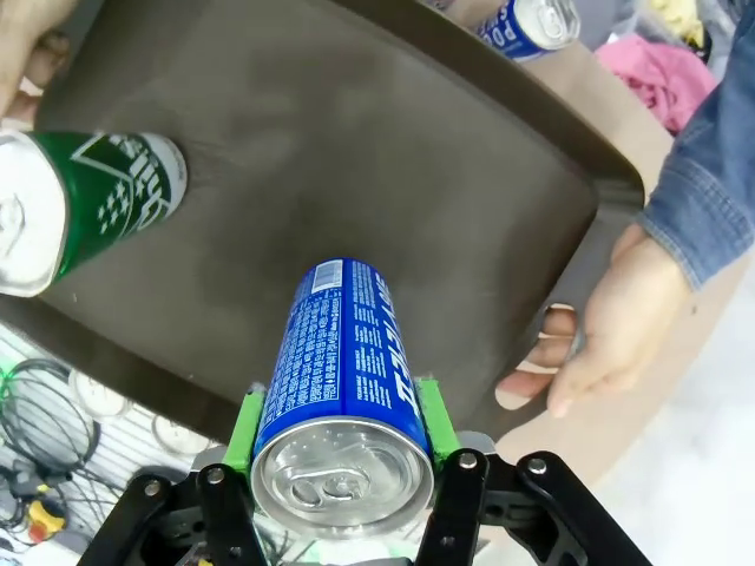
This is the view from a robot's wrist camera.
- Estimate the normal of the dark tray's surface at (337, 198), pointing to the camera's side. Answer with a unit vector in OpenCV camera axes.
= [0.14, 0.31, -0.94]
